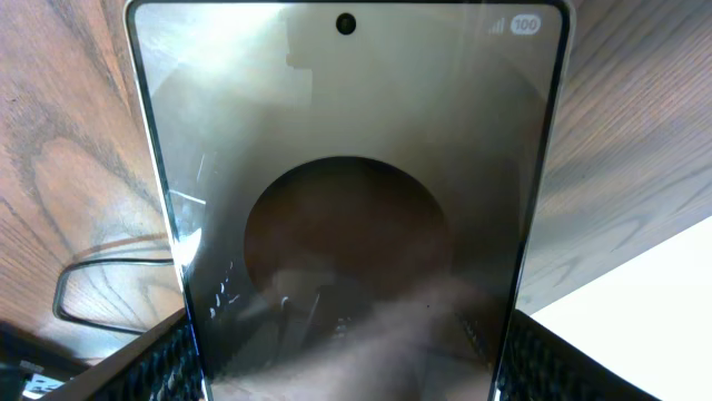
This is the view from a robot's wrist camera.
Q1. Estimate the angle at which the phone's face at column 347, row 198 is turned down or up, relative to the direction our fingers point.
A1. up by 7°

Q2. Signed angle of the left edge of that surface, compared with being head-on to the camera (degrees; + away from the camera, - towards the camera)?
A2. 2

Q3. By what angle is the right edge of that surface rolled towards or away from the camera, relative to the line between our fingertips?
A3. 0°

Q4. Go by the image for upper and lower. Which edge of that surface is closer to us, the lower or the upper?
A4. upper

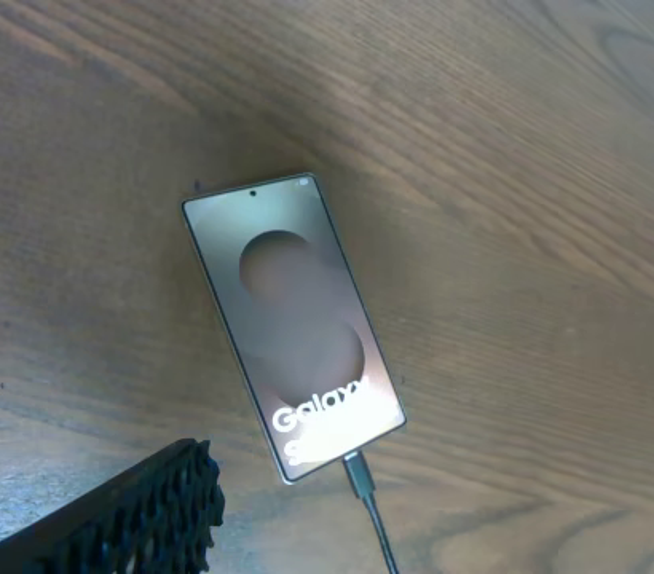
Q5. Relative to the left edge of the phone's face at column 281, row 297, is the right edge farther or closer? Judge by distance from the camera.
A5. farther

